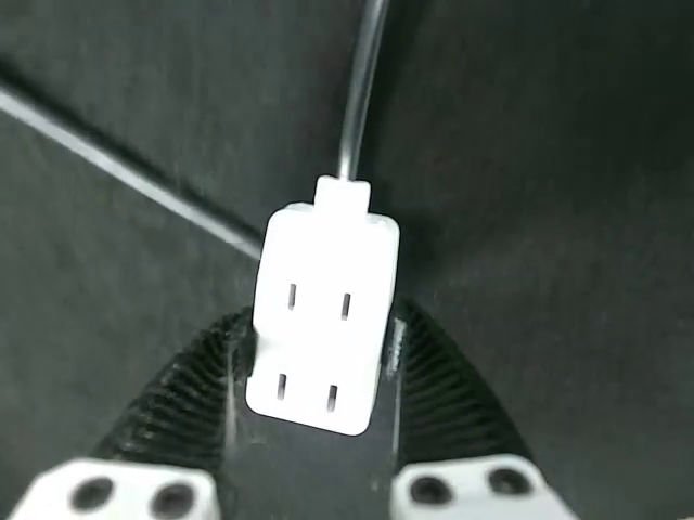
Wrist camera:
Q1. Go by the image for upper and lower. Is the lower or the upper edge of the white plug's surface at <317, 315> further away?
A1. Lower.

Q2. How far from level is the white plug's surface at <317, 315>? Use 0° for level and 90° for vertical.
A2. 21°.

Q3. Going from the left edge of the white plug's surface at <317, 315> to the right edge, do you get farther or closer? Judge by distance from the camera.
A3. Closer.

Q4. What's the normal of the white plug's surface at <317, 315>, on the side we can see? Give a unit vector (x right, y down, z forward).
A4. x=-0.14, y=0.23, z=-0.96

